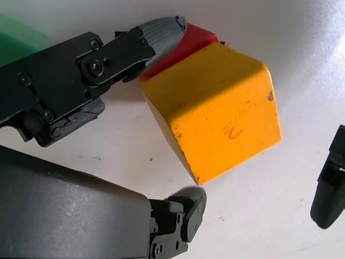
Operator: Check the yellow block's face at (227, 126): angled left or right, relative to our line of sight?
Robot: right
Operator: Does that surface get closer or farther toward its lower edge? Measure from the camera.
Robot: farther
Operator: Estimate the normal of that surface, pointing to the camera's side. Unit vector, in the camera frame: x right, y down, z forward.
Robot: [0.35, 0.48, -0.80]
